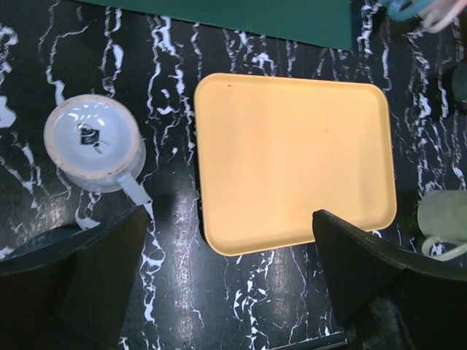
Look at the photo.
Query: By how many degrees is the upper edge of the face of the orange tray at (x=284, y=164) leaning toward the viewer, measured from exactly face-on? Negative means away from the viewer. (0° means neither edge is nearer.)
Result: -6
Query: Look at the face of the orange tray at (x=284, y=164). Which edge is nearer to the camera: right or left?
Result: The left edge
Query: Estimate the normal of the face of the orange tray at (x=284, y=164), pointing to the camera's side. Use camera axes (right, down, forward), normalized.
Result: [0.35, -0.05, -0.93]
